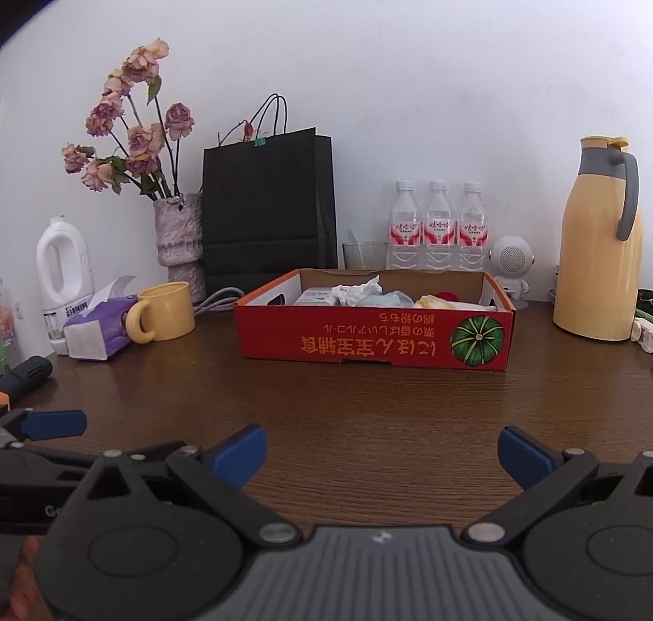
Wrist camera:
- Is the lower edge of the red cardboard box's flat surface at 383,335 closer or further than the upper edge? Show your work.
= Normal (right, down, forward): [-0.28, 0.33, -0.90]
Result: Further.
